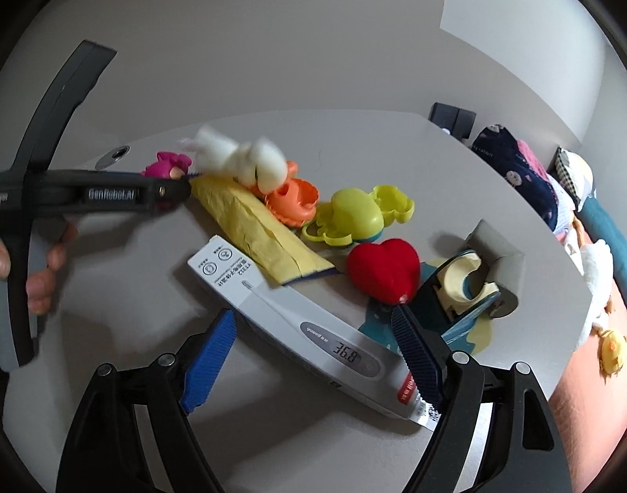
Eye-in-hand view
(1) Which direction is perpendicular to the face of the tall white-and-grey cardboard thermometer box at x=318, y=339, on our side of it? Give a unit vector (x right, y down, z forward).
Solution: (0.08, -0.64, -0.77)
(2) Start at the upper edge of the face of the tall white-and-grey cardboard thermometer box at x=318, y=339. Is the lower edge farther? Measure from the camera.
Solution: no
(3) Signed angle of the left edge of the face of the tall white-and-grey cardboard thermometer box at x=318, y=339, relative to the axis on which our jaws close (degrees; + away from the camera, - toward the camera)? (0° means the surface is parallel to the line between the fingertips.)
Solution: -4
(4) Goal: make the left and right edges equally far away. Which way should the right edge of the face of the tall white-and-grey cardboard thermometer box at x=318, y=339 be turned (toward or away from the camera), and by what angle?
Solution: turn it toward the camera by 6 deg
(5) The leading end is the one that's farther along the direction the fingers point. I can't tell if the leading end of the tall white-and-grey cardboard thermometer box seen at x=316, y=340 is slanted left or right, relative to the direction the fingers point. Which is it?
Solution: left
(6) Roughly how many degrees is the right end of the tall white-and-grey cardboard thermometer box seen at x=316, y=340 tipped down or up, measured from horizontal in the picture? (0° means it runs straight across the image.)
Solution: down by 36 deg
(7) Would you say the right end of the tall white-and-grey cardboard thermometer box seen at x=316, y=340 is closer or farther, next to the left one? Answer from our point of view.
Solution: closer
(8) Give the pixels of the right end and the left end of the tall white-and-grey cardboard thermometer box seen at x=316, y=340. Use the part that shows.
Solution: x=441, y=417 and x=201, y=245
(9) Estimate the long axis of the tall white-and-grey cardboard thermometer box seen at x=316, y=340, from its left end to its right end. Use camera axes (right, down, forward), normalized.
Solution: (0.80, 0.50, -0.34)
